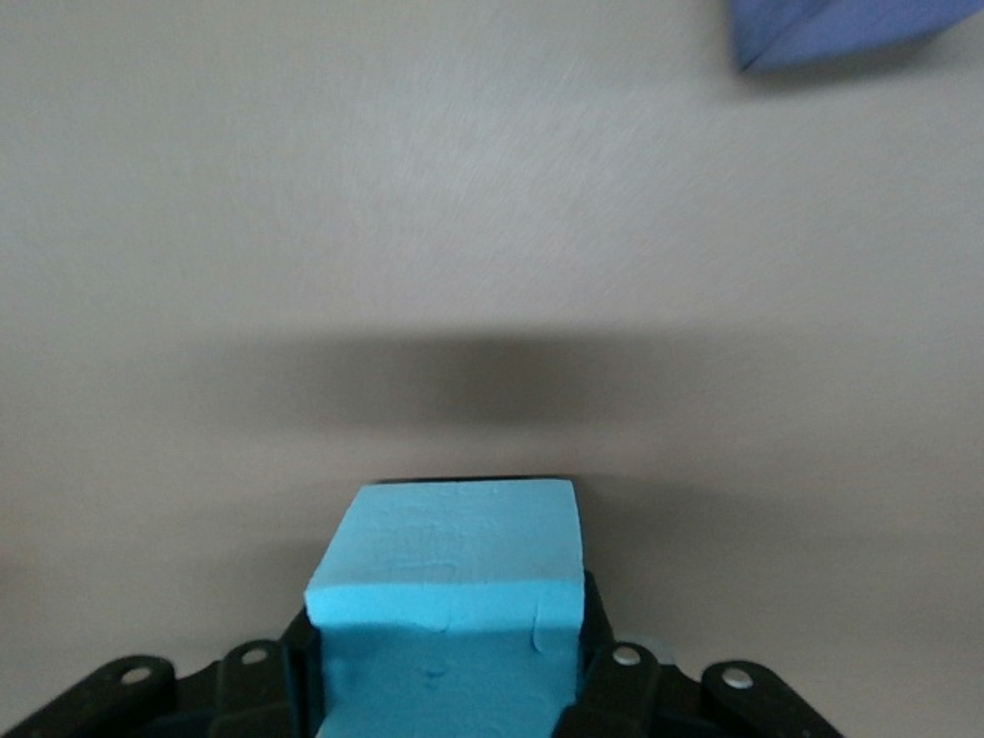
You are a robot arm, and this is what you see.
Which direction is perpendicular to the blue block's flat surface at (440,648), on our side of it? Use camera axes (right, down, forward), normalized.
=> (-0.03, 0.11, -0.99)
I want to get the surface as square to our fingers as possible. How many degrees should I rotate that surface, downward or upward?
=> Turn it upward by 2°
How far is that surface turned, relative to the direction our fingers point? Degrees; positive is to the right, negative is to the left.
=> -1
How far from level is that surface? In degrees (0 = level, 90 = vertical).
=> 5°
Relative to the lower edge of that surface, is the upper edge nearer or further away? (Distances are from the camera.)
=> Nearer
